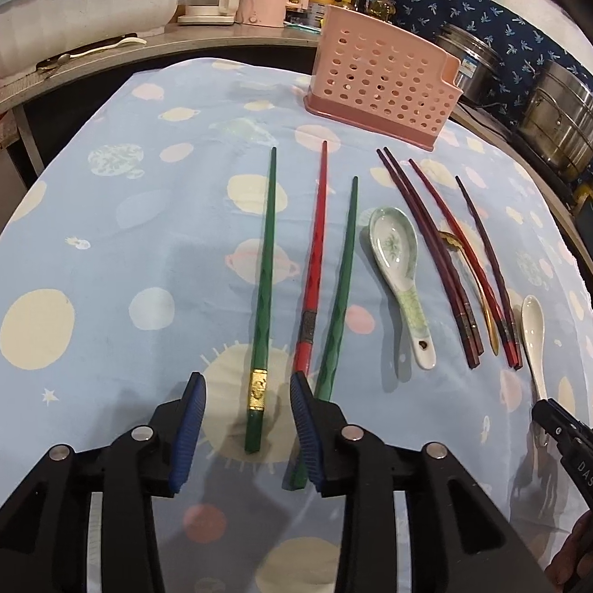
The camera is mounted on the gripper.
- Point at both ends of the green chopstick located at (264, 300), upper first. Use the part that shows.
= (274, 147) and (251, 453)
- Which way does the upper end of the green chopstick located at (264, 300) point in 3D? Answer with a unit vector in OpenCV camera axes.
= [0.01, -0.85, 0.52]
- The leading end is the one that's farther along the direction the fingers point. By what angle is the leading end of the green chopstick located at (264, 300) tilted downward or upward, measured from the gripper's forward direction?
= 45 deg up
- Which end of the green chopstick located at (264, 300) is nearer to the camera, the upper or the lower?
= lower
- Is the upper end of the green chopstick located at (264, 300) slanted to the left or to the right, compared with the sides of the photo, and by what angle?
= 4 deg right
